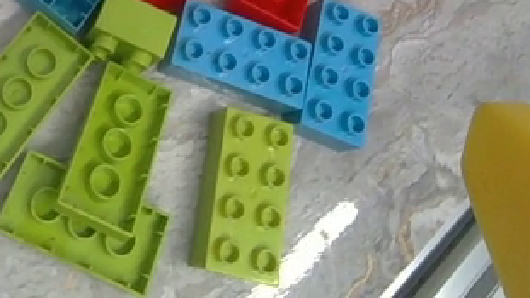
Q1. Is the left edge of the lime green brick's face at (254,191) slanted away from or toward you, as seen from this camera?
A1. Toward me

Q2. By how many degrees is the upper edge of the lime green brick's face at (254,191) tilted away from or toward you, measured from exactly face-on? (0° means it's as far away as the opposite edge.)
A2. 3 degrees away from me

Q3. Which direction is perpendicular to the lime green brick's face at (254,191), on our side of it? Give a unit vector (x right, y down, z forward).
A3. [0.42, -0.11, -0.90]

